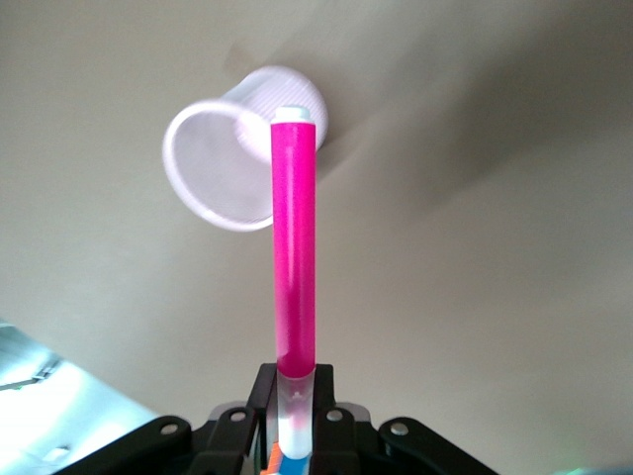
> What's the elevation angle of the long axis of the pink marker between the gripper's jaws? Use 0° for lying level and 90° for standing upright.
25°.
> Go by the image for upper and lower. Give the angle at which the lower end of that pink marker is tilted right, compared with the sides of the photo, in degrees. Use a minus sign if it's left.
1
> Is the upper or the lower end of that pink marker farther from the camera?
The lower end.
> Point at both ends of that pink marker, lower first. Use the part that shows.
[297, 458] and [293, 106]
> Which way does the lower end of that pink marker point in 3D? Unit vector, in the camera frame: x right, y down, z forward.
x=0.00, y=0.98, z=0.20
